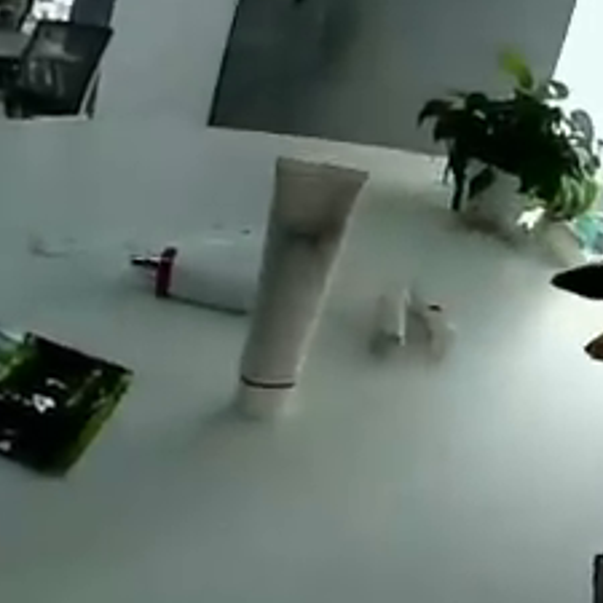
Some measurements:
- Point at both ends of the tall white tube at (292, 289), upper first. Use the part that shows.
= (326, 161) and (258, 417)
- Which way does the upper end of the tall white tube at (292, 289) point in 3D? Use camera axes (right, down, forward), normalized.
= x=0.24, y=-0.88, z=-0.41
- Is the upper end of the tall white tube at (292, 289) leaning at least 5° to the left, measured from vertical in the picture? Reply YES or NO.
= NO
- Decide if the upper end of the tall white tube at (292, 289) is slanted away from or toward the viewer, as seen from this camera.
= Toward
